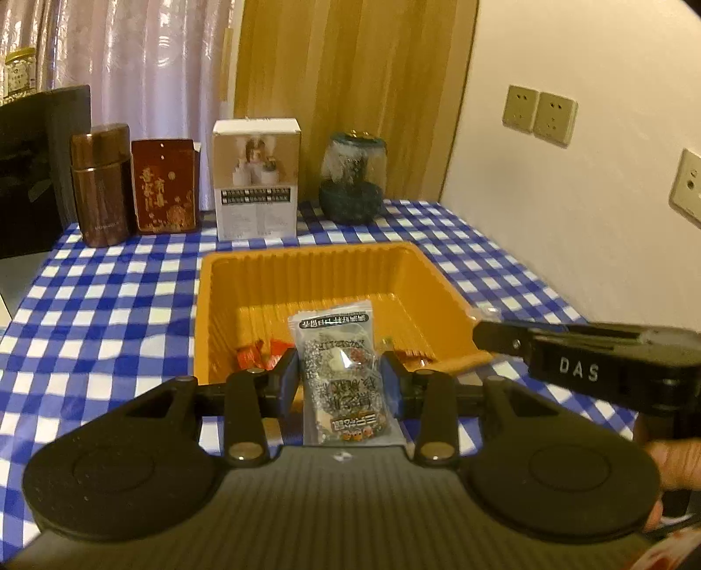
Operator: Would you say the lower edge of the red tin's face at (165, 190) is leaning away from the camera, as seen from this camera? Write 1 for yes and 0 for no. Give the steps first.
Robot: Normal (right, down, forward): (0.33, 0.58, -0.75)
Result: 1
